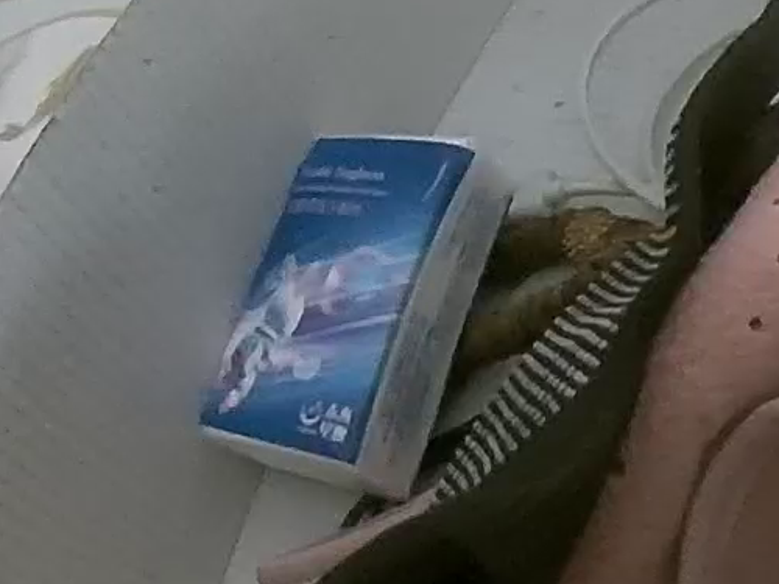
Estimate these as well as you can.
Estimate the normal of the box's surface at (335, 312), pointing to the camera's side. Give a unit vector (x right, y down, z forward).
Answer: [-0.52, -0.45, -0.73]
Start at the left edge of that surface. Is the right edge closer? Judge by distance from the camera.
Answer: Yes
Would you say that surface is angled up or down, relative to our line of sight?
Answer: Up
